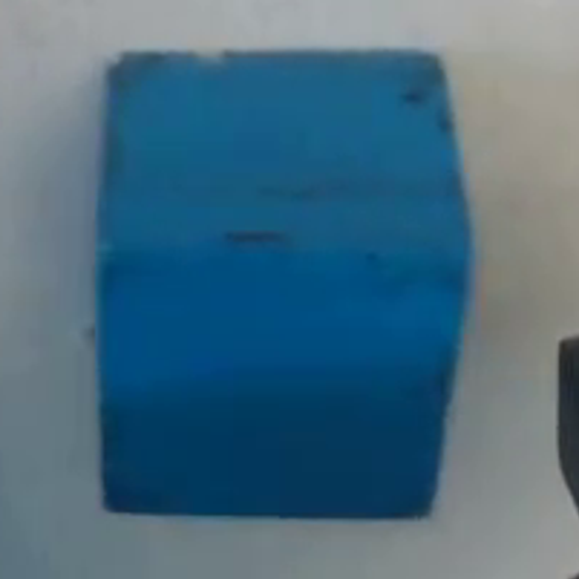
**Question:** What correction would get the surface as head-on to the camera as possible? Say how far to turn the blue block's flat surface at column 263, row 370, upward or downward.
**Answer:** turn it 38 deg upward

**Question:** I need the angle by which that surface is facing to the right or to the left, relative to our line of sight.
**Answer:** 3 deg to the right

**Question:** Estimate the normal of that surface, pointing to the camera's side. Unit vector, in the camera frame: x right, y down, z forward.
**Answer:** (0.05, 0.58, -0.81)

